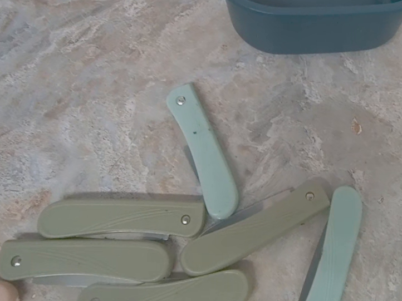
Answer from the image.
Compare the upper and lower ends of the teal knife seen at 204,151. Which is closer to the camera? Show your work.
Ends: upper 178,86; lower 230,216
Axis, lower to upper (right, down, forward): [-0.36, -0.87, 0.34]
Result: Lower.

